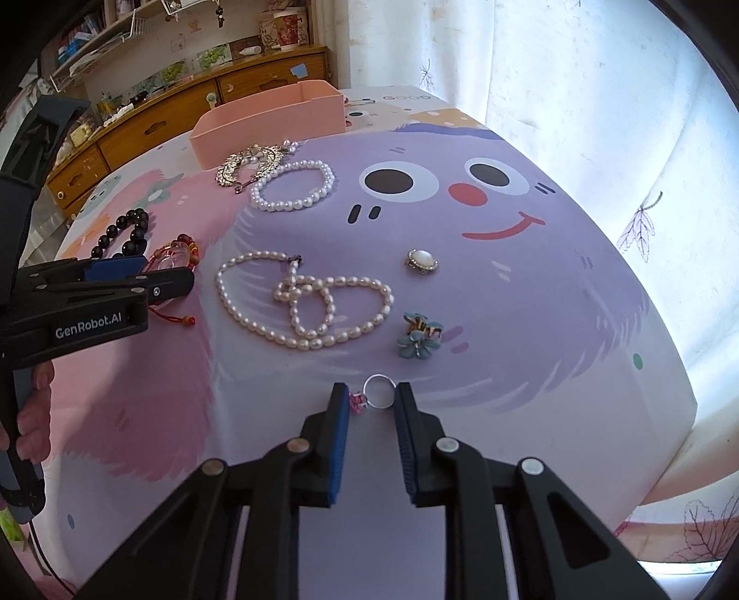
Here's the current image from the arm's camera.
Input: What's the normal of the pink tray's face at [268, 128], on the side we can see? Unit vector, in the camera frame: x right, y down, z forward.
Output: (0.31, 0.80, -0.52)
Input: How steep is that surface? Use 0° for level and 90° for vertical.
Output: 89 deg
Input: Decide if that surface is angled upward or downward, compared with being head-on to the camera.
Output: Down
